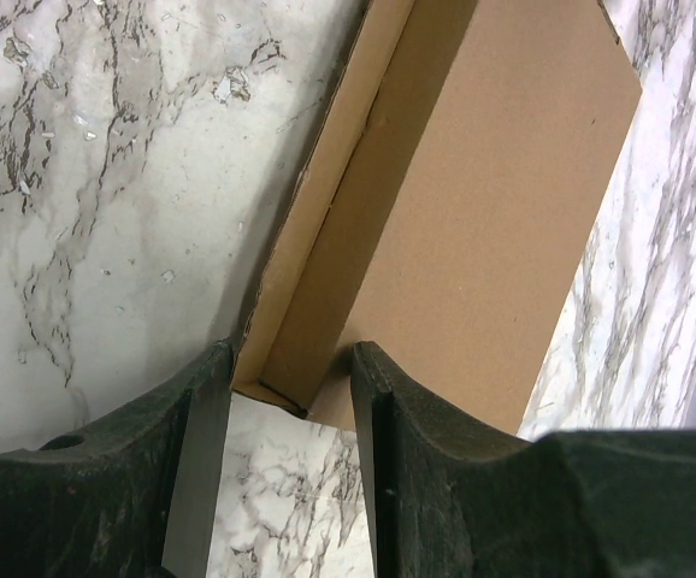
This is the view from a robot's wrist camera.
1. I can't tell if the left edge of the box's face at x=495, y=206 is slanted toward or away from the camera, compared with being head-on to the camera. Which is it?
Toward.
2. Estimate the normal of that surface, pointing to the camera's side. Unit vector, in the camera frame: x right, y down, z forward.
x=0.64, y=0.18, z=-0.75
